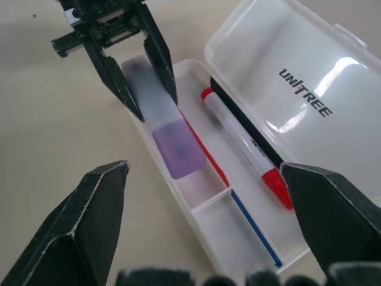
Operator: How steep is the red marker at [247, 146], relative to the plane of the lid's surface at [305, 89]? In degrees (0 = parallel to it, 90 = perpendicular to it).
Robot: 3°
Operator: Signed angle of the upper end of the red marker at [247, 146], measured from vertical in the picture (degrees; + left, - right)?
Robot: 37
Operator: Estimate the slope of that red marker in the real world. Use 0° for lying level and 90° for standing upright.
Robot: 2°
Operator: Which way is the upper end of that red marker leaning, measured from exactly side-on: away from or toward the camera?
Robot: Away
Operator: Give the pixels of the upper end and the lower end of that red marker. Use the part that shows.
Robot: [205, 89] and [293, 207]
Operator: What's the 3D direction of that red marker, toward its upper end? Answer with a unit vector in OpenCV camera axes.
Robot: x=-0.46, y=-0.76, z=0.46
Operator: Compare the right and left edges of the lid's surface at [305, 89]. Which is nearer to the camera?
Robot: Right
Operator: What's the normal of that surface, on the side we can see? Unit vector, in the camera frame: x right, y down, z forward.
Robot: x=-0.61, y=-0.04, z=-0.79
